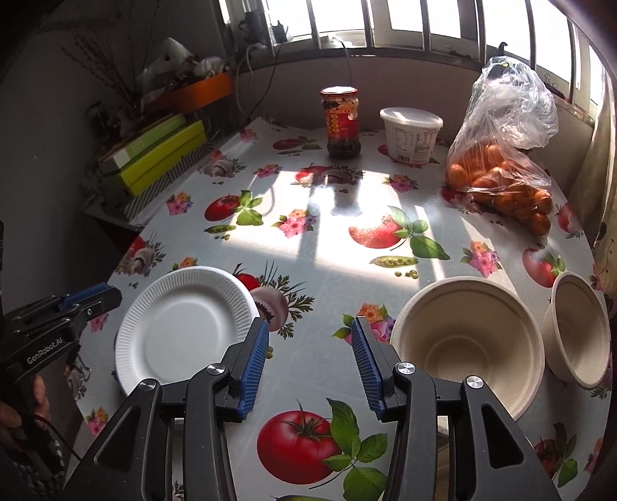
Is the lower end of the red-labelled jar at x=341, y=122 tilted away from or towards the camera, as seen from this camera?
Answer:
away
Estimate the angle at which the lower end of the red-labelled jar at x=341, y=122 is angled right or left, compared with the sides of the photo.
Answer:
right by 4 degrees
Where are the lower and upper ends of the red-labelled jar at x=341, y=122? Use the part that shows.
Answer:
x=344, y=159 and x=338, y=86
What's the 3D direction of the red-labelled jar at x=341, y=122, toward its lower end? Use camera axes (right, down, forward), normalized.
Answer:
x=0.13, y=0.67, z=0.73
